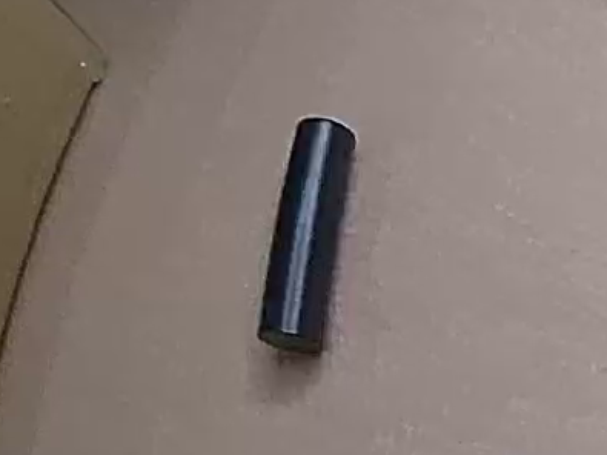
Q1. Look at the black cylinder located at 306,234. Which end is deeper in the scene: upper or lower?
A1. upper

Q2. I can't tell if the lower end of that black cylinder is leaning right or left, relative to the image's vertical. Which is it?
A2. left

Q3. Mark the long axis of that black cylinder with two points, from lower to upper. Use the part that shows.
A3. 290,351 and 329,119

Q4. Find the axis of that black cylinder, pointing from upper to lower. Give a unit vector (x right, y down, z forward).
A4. x=-0.19, y=0.91, z=-0.36

